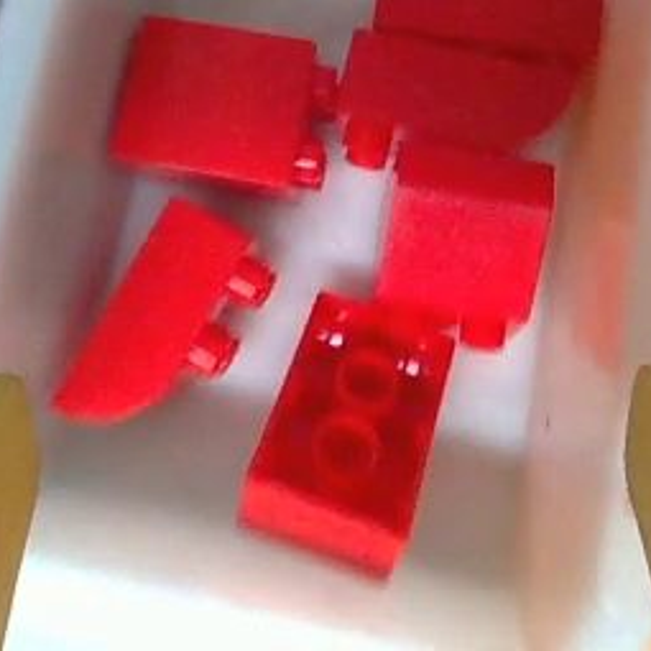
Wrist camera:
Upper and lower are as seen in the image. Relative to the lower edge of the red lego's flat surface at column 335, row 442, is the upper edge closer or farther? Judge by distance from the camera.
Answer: farther
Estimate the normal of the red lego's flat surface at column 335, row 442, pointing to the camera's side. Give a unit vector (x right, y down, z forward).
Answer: (0.08, -0.53, -0.85)
